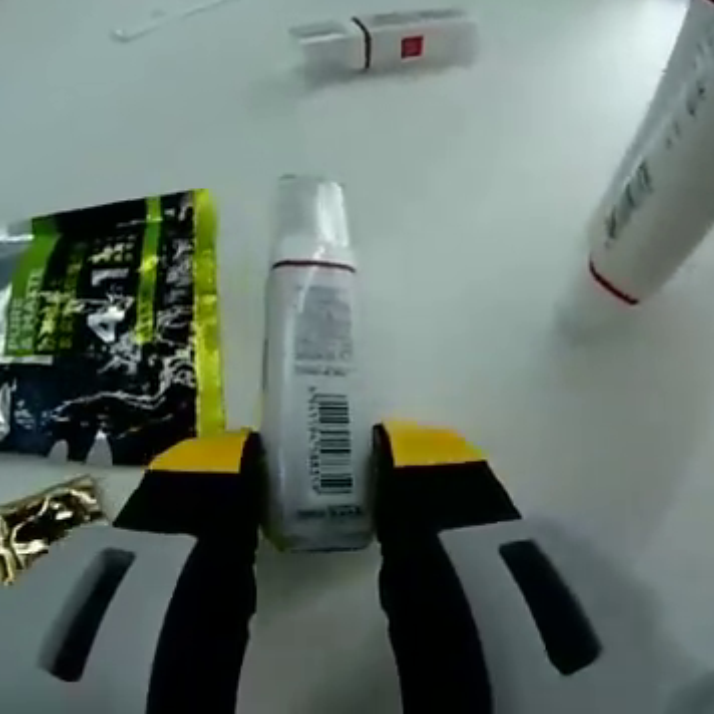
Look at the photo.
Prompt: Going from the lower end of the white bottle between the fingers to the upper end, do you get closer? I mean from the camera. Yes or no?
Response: No.

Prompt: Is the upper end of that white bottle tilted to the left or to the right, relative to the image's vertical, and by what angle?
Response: 1 degree to the left.

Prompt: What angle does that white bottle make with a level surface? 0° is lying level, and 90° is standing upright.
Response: 7 degrees.

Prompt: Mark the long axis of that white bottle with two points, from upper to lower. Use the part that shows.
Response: (309, 176) and (314, 550)

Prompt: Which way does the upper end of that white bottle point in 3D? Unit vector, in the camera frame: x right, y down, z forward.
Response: (-0.08, -0.88, 0.47)

